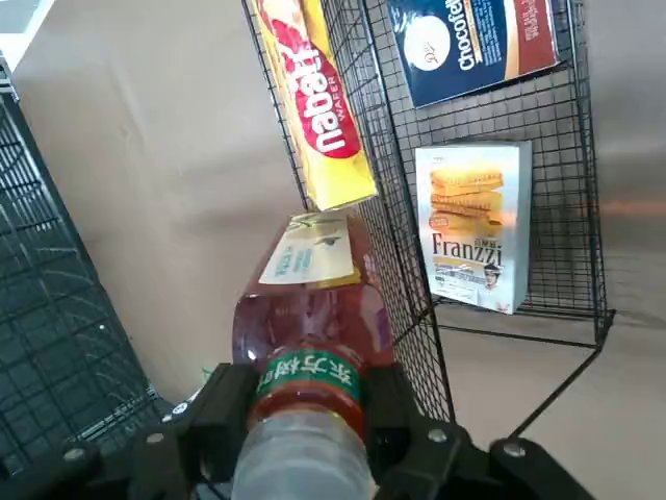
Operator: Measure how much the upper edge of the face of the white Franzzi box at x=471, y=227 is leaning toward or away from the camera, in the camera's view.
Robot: Toward the camera by 20 degrees
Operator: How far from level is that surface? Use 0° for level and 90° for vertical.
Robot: 1 degree
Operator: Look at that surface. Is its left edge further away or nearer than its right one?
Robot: Further away
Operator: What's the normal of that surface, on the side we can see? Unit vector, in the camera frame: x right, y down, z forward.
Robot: [-0.65, 0.36, -0.67]
